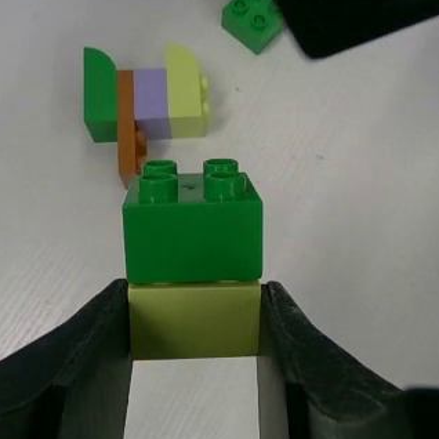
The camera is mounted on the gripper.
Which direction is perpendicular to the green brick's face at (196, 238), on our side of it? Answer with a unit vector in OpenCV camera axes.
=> x=0.04, y=0.28, z=-0.96
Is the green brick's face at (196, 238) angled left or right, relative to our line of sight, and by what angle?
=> 0 deg
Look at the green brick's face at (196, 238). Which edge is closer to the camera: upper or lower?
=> upper
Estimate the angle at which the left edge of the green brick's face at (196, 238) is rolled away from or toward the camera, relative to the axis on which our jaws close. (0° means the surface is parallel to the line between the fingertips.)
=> toward by 2 deg
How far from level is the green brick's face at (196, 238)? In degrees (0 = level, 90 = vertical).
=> 30 deg
